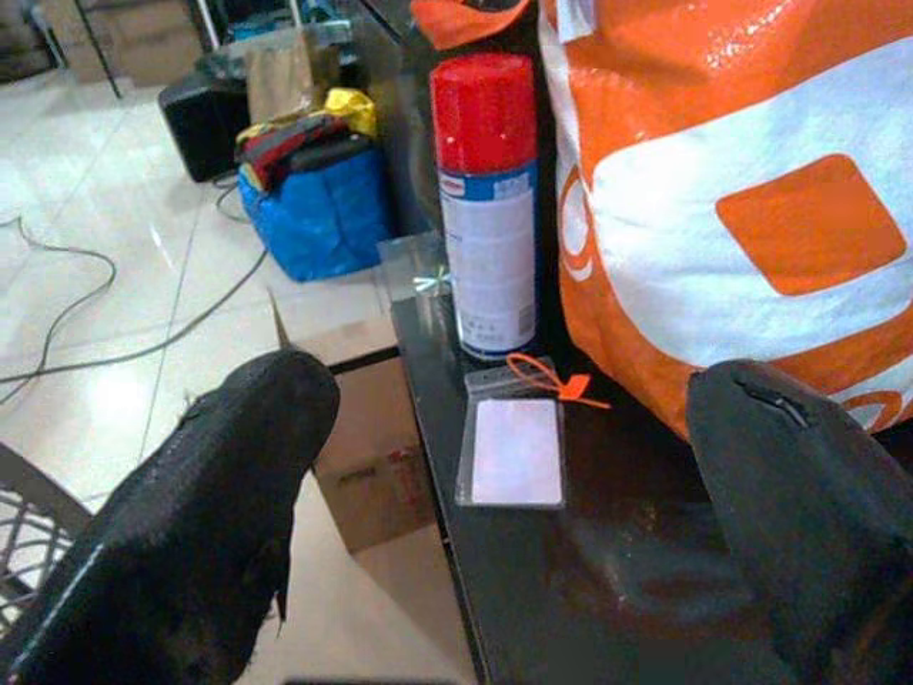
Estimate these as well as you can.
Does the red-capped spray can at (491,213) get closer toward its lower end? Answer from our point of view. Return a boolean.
false

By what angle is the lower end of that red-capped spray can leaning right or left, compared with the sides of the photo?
right by 3 degrees

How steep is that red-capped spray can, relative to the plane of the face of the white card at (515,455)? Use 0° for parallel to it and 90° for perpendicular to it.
85 degrees

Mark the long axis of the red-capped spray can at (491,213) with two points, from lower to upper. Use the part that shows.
(500,358) and (482,52)

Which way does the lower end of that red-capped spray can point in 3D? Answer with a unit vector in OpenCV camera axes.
x=0.09, y=0.80, z=0.60

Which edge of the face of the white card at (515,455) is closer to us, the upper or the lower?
the lower edge

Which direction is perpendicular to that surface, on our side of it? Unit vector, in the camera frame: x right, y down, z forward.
x=-0.09, y=-0.74, z=-0.67

